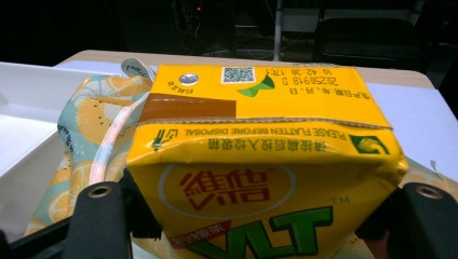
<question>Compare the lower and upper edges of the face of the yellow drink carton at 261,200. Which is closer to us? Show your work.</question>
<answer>Normal (right, down, forward): [-0.03, 0.61, -0.79]
Result: Upper.</answer>
